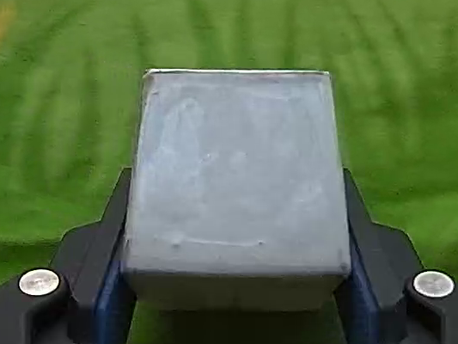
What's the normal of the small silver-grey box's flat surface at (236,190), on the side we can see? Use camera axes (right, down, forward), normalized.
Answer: (0.00, -0.41, -0.91)
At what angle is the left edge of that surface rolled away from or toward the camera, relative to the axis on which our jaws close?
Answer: 0 deg
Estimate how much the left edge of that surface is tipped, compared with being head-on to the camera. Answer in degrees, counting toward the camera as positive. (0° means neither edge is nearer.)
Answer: 1
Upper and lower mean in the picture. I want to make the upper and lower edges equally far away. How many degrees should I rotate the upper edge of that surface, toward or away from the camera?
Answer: Turn it 22 deg toward the camera
